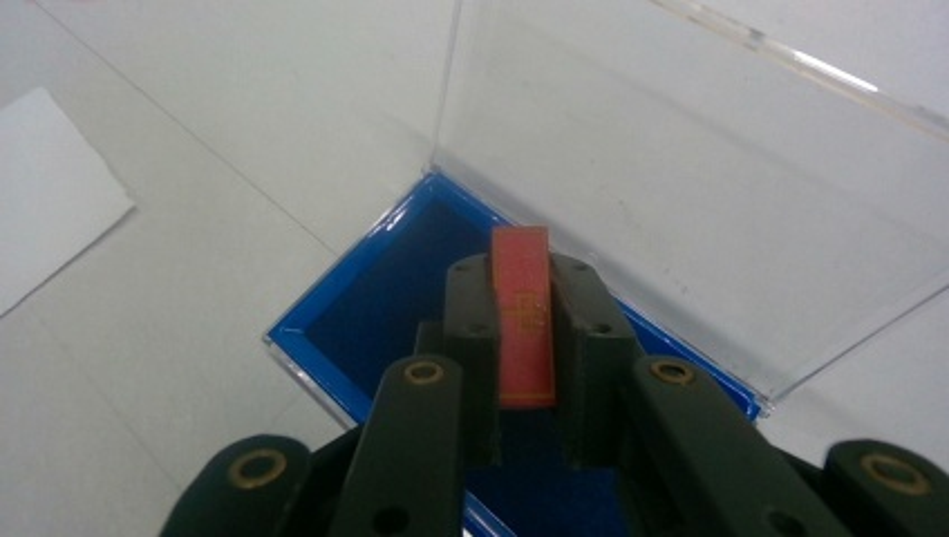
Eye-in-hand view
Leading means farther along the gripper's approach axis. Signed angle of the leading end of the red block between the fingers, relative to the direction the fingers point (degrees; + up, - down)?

51

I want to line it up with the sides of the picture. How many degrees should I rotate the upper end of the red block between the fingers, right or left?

Turn it right by 5 degrees

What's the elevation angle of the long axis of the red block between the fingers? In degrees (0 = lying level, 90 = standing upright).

2 degrees

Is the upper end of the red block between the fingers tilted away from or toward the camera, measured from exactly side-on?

Away

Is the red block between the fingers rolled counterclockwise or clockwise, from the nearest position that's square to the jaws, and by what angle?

Counterclockwise by 4 degrees

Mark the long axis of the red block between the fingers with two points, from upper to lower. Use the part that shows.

<515, 226> and <531, 407>

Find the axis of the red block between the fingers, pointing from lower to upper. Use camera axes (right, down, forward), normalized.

(-0.05, -0.93, 0.36)

